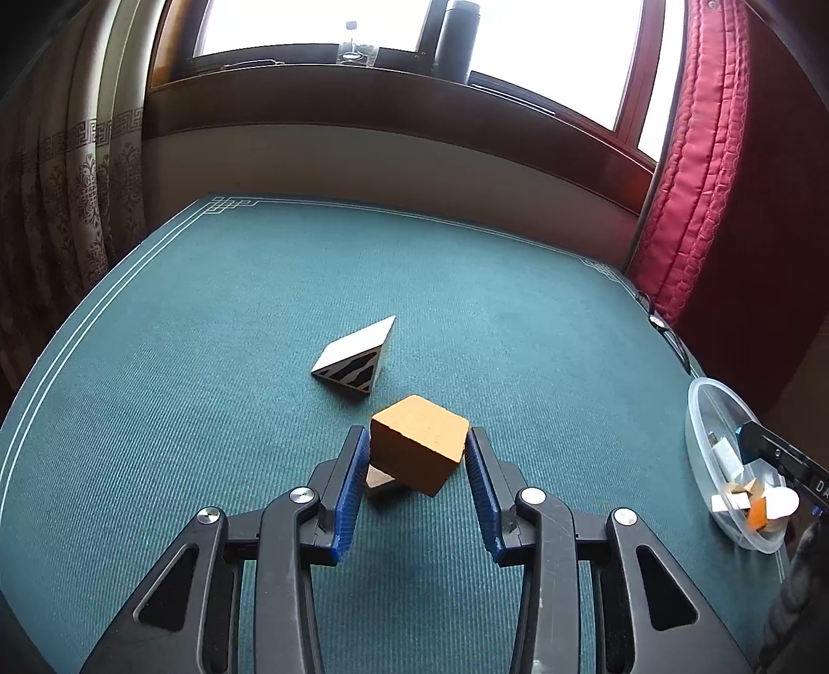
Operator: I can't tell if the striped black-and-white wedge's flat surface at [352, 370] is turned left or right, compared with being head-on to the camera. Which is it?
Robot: Left
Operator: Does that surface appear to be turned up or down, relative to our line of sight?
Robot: Down
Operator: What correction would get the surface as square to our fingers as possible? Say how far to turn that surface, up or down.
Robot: Turn it up by 22 degrees
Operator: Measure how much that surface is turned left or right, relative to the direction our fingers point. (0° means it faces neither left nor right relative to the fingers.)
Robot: Left by 13 degrees
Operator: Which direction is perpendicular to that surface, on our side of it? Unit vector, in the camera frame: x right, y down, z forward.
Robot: (-0.21, 0.56, -0.80)
